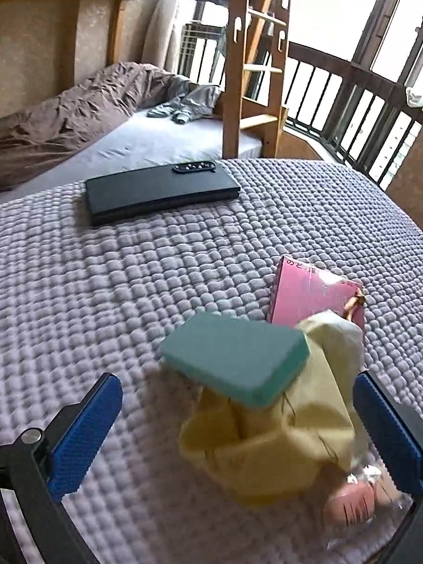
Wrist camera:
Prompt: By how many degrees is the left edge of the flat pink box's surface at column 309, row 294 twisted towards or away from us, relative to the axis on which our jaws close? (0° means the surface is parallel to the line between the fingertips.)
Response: 10° towards

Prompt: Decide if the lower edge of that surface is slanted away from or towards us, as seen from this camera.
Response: Towards

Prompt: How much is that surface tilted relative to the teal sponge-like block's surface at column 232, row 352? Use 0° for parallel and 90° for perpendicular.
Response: 35°

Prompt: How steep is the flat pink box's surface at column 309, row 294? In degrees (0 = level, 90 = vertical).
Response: 3°

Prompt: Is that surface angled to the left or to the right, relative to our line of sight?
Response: Right

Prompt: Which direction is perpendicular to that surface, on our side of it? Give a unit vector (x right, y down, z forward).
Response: x=0.12, y=-0.66, z=-0.74

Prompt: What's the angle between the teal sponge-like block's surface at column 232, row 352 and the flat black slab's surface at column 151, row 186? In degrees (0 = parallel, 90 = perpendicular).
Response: 39°

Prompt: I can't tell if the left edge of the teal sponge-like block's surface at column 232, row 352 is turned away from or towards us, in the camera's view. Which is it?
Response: Away

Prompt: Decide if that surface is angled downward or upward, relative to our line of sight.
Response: Up

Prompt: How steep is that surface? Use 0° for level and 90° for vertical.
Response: 38°

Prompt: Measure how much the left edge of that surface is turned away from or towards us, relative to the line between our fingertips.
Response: 17° away

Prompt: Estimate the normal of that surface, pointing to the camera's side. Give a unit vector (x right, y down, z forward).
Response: x=-0.32, y=-0.87, z=-0.38

